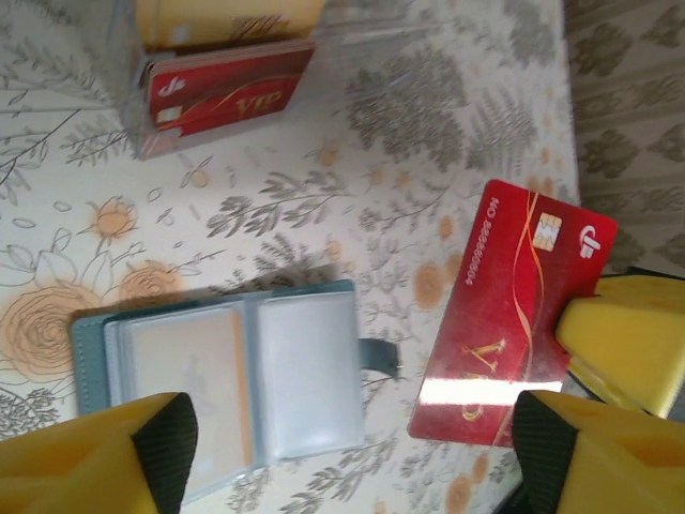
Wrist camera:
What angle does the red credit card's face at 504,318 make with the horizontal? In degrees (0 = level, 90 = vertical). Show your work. Normal (right, down, forward): (0.23, 0.17, -0.96)
Up: (0.65, 0.00, -0.76)
Result: 28°.
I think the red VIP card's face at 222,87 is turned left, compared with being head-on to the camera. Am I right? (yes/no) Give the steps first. Normal (right, down, forward): (0.57, 0.82, -0.10)
Result: No.
